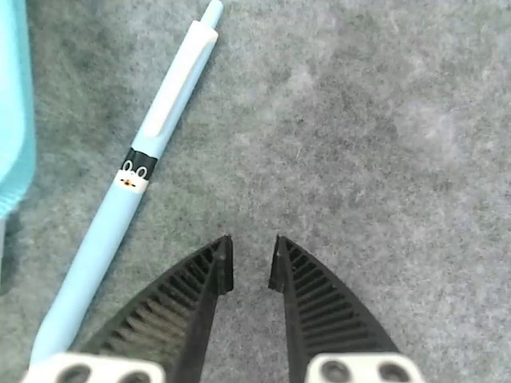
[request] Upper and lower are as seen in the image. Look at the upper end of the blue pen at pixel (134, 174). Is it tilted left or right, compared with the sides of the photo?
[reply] right
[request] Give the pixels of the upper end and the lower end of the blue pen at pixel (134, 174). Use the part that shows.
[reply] (218, 0) and (42, 367)
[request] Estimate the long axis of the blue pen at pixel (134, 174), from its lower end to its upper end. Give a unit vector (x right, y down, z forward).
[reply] [0.40, -0.91, 0.11]
